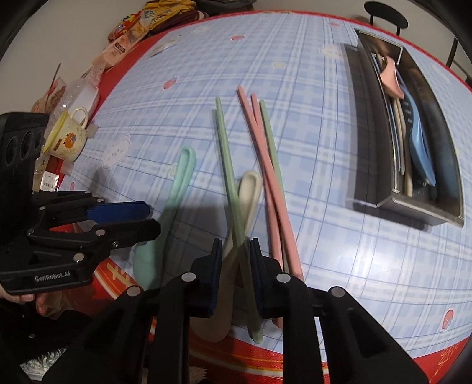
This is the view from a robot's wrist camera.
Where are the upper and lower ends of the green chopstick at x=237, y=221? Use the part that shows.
x=216, y=97 and x=258, y=343
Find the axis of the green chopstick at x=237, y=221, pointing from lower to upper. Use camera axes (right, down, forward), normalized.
[-0.16, -0.91, 0.38]
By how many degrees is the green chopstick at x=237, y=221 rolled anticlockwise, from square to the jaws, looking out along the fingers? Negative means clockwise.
12
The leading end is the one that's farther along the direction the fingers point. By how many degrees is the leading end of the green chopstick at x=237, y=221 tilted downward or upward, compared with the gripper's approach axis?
up by 54 deg
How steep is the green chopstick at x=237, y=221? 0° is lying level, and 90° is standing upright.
1 deg
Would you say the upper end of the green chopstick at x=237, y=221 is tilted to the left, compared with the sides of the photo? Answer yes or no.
yes
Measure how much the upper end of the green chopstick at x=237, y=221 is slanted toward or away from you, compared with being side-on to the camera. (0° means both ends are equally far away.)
away by 23 deg
